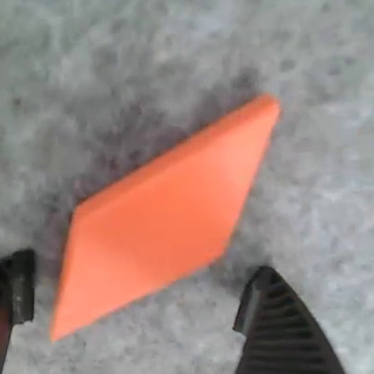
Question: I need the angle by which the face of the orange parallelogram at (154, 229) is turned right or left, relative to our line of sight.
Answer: 9 deg right

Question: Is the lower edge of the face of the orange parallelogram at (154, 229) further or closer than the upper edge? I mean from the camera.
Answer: further

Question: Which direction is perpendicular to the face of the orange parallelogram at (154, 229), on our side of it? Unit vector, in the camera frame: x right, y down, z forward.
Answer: x=0.19, y=0.48, z=-0.86

